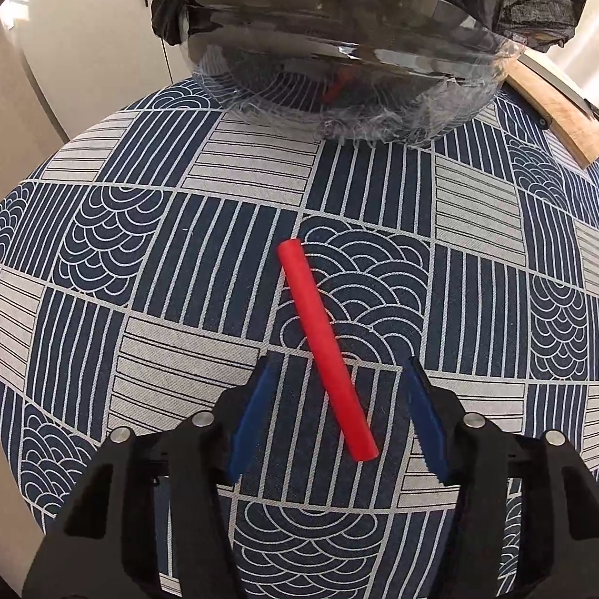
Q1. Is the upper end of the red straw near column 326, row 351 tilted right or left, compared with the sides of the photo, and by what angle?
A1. Left by 21°

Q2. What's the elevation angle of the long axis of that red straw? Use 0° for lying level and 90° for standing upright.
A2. 0°

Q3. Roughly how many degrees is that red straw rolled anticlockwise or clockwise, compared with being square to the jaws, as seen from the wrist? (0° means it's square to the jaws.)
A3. Anticlockwise by 24°

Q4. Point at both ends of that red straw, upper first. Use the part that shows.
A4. column 285, row 240 and column 369, row 460

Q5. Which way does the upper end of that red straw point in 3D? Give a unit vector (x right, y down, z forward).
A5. (-0.33, -0.91, 0.25)

